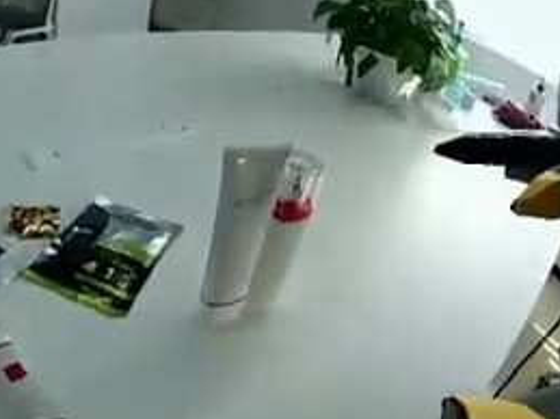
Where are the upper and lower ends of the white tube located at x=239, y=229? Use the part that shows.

x=258, y=139 and x=218, y=318

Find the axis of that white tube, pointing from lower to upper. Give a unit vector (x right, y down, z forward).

(0.22, -0.83, -0.52)

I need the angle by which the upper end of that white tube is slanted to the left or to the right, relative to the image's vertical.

13° to the right

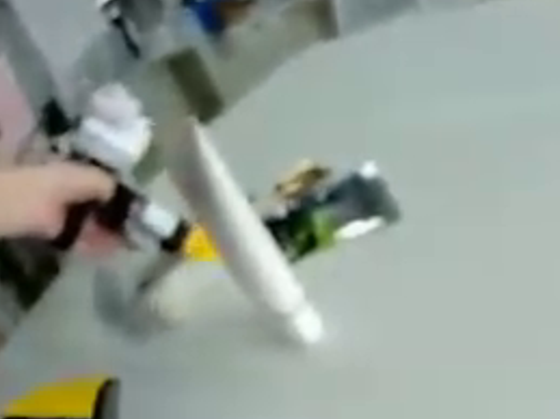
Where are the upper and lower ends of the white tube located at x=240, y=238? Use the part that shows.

x=173, y=130 and x=313, y=343

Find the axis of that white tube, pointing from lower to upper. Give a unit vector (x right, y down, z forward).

(-0.45, -0.77, -0.45)

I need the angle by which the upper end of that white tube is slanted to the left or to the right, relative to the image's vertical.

33° to the left

